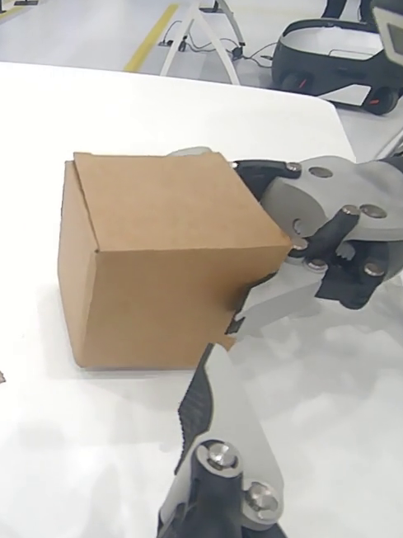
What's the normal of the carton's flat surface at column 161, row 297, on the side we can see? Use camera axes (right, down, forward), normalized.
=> x=0.31, y=0.65, z=-0.69
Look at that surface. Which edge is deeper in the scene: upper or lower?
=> Lower
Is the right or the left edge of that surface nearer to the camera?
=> Left
